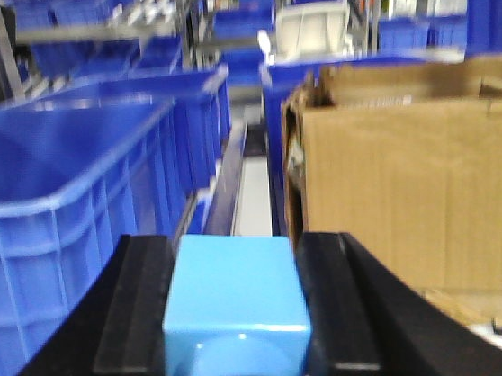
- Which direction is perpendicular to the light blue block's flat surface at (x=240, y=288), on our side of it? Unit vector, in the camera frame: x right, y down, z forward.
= [0.07, -0.89, -0.45]
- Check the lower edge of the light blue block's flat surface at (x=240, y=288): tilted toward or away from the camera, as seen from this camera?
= Toward.
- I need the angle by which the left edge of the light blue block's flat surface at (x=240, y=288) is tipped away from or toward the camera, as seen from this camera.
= 5 degrees toward.
